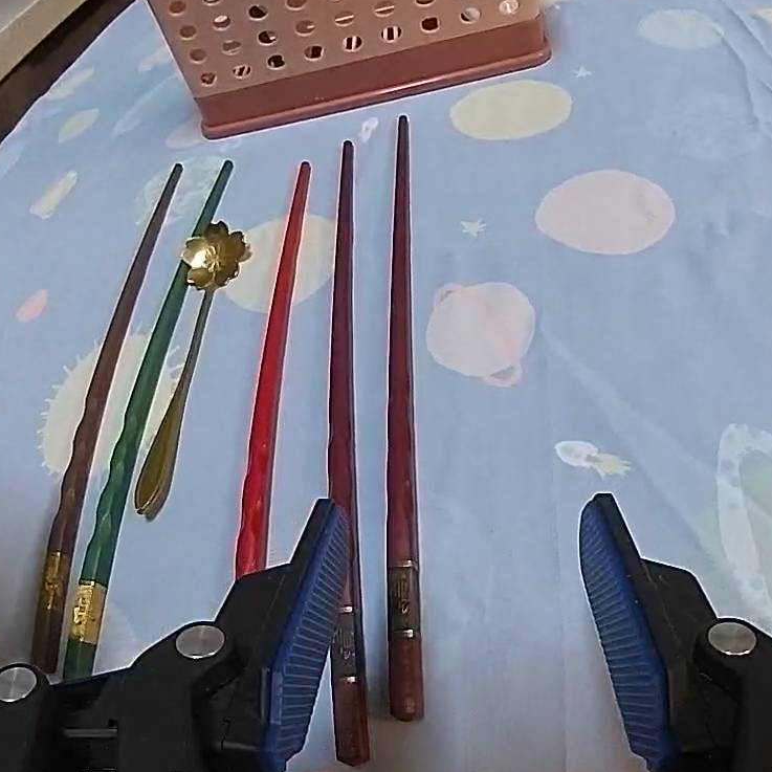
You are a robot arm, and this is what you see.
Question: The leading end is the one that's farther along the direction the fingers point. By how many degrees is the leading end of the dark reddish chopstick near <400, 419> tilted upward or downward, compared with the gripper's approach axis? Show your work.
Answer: Ends: upper <403, 116>; lower <407, 720>
Axis, lower to upper (right, down, forward): x=0.01, y=-0.82, z=0.57
Fingers: x=0.12, y=-0.30, z=0.95
Result: Upward by 38°.

